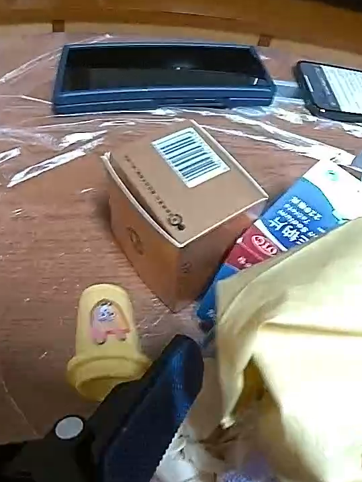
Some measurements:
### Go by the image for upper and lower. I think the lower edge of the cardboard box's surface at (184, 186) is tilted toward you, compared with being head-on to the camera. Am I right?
Yes

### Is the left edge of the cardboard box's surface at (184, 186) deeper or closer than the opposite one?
Closer

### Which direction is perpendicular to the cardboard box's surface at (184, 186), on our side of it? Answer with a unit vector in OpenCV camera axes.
x=0.11, y=-0.52, z=-0.85

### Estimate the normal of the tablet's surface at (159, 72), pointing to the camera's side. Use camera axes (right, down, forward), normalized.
x=0.08, y=-0.57, z=-0.82

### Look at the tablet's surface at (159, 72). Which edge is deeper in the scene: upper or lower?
Upper

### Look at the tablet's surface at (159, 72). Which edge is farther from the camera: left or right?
Right

